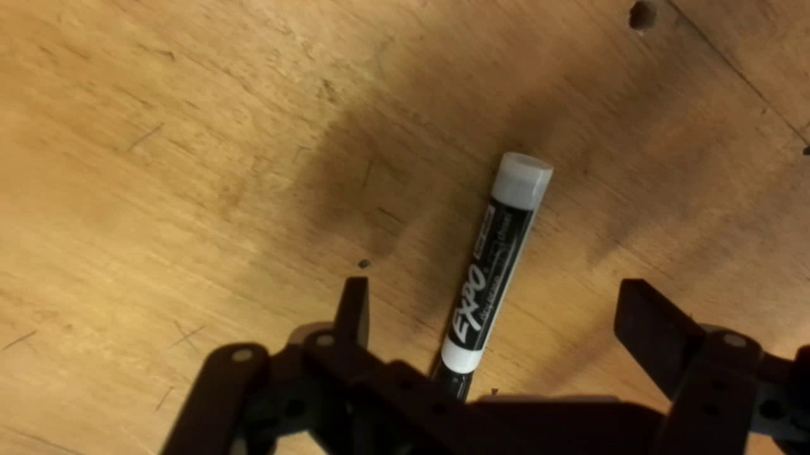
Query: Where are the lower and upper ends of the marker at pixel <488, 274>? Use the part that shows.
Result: <447, 395> and <529, 156>
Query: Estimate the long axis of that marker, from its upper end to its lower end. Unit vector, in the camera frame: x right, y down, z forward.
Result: x=-0.22, y=0.89, z=0.39
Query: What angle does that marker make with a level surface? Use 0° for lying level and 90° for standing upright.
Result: 1 deg
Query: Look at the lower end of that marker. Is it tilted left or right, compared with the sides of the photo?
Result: Left
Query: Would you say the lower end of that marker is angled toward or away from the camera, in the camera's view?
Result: Away from the camera
